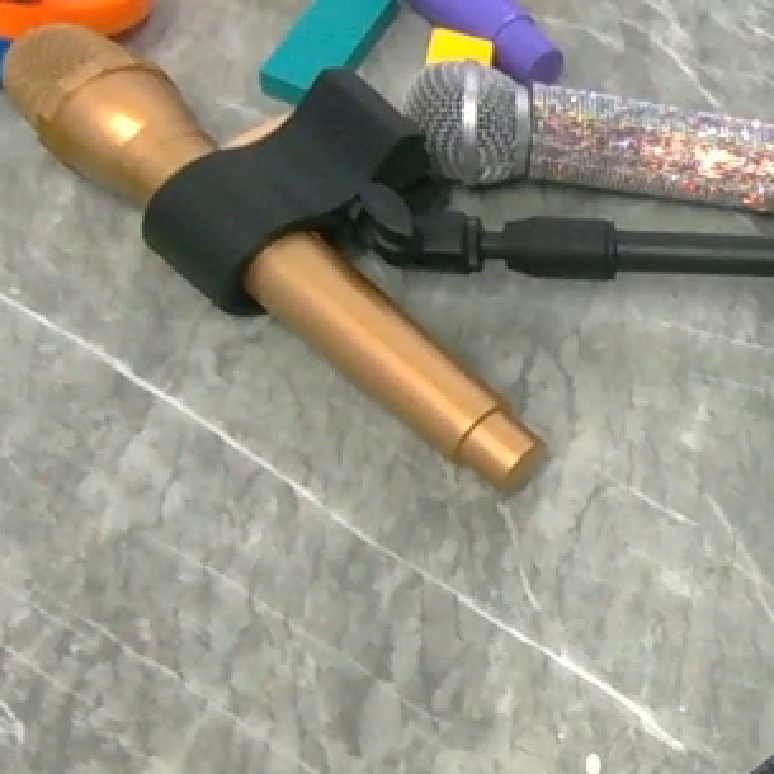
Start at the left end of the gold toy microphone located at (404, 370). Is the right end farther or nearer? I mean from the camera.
Nearer

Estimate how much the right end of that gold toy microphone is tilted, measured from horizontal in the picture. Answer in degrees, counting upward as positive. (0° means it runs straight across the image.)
-40

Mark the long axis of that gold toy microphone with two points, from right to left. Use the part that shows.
(531, 476) and (260, 251)

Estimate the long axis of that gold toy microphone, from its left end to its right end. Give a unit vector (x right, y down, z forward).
[0.68, 0.62, -0.39]

